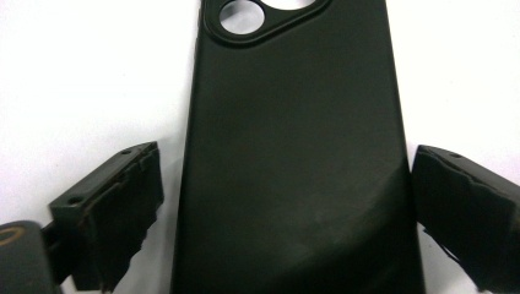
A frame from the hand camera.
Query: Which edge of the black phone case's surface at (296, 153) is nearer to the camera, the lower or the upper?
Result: lower
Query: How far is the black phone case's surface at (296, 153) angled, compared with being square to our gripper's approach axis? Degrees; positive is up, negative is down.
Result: 32
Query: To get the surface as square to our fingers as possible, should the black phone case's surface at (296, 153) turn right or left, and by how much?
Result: turn it 3 degrees right
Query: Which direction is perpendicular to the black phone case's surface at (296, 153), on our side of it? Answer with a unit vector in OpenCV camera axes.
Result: [-0.04, -0.25, -0.97]
